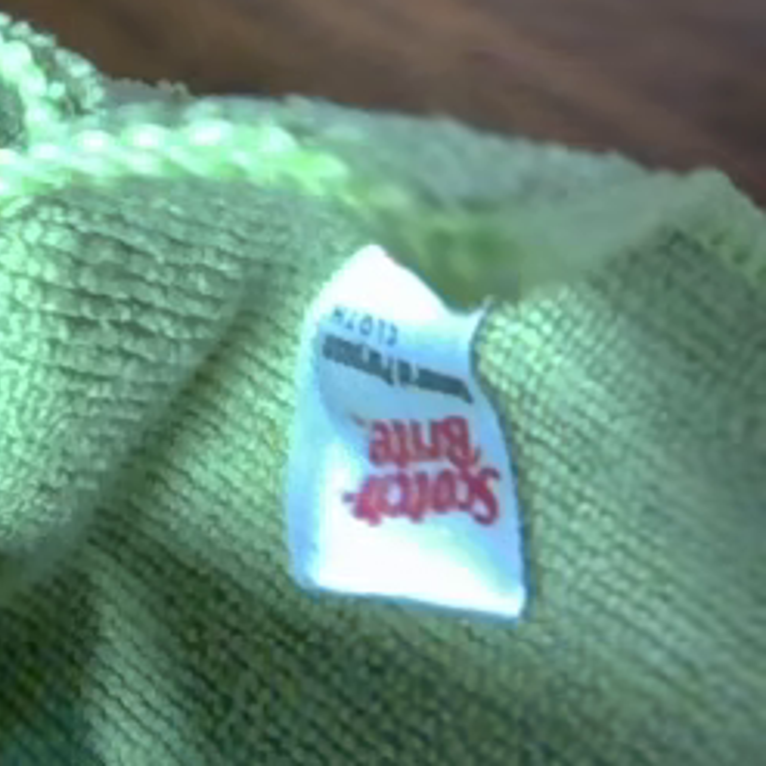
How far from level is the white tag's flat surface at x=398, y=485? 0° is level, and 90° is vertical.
12 degrees

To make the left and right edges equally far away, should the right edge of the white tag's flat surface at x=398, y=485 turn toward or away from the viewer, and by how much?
turn it toward the viewer by 18 degrees

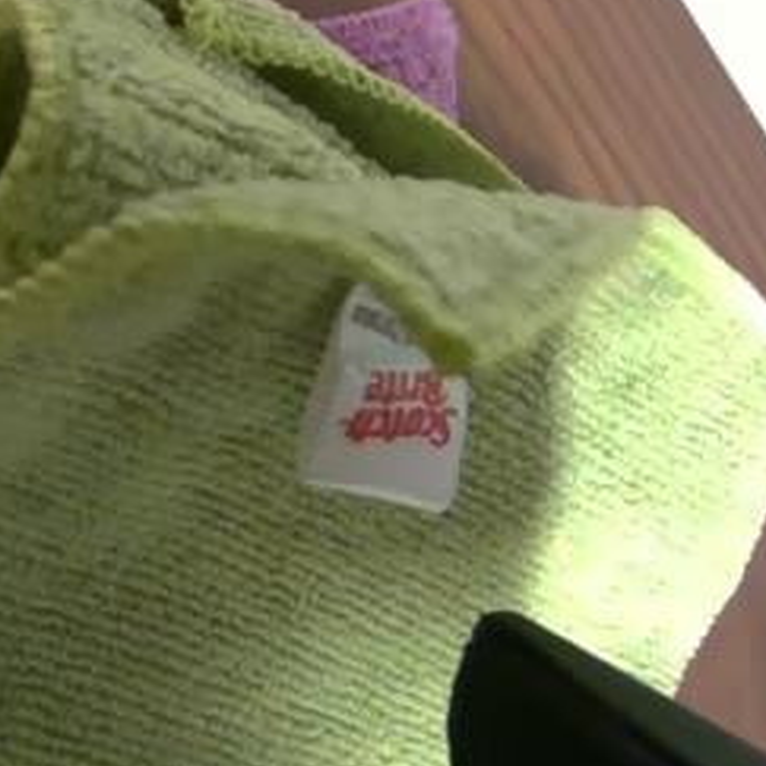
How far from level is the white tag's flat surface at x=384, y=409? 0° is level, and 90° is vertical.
22 degrees

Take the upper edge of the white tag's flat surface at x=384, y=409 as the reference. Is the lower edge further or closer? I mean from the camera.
further

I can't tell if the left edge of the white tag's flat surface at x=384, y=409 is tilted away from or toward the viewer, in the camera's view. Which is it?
toward the viewer

